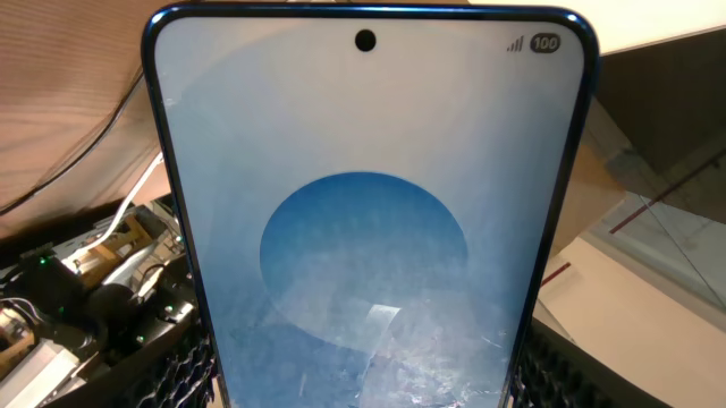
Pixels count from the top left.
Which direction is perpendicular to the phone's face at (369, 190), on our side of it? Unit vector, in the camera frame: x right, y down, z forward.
x=-0.03, y=0.39, z=-0.92
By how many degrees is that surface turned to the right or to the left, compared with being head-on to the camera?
1 deg left
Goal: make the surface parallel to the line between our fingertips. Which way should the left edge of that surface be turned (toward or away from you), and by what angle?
turn it 1 deg toward me
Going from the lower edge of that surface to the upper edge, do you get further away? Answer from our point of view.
no
